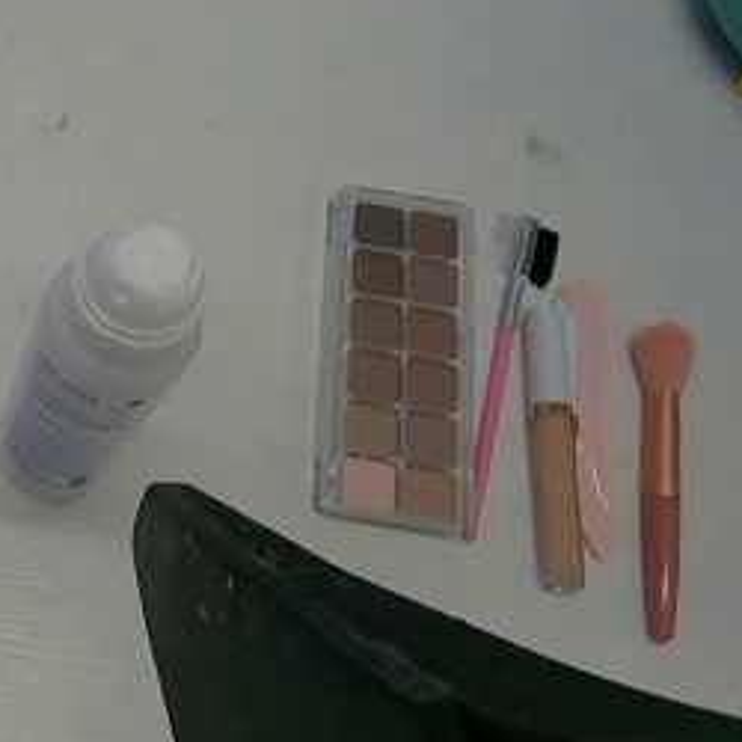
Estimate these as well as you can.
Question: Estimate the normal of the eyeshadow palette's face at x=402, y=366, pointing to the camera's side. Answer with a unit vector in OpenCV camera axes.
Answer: x=0.37, y=-0.34, z=-0.86

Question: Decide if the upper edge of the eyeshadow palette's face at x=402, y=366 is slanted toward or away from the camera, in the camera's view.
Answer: Away.

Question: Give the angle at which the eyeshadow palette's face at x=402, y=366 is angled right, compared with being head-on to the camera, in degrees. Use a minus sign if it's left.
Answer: 24

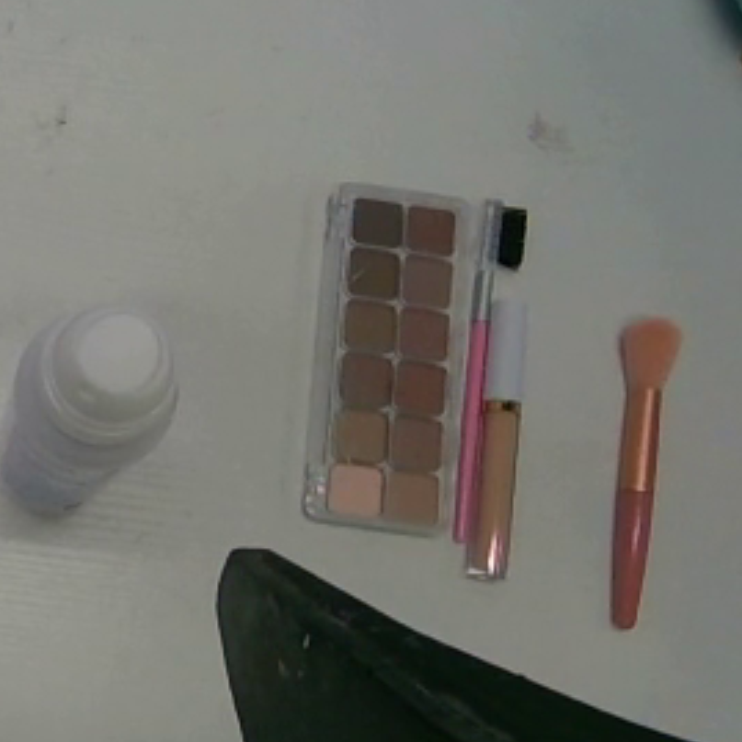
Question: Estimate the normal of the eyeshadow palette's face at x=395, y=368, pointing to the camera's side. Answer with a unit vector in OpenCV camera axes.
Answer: x=0.36, y=-0.24, z=-0.90

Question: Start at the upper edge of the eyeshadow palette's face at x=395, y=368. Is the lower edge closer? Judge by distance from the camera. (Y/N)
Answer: Y

